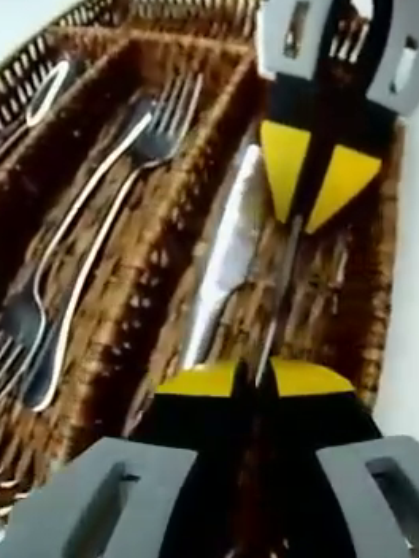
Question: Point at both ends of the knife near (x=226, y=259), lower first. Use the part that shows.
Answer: (x=188, y=372) and (x=264, y=146)

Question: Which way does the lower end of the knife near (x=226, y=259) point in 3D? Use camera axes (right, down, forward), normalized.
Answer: [-0.31, 0.89, -0.32]

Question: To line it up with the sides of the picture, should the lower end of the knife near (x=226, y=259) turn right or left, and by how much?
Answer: Turn it right by 19°.

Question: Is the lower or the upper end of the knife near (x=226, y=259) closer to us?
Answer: Lower.

